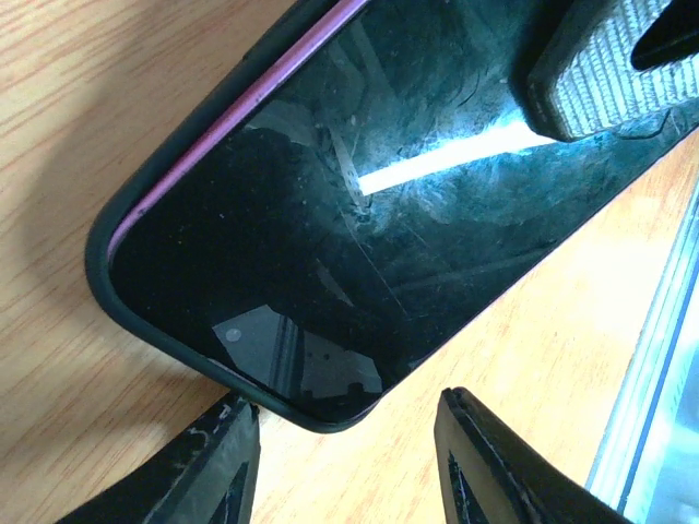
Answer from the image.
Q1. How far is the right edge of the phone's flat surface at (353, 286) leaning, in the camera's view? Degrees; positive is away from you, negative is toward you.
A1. 18

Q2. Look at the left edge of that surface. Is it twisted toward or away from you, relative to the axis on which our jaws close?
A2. Toward me.

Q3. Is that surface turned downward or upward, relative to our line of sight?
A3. Downward.

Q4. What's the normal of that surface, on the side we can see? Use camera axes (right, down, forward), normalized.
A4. x=0.27, y=0.37, z=-0.89

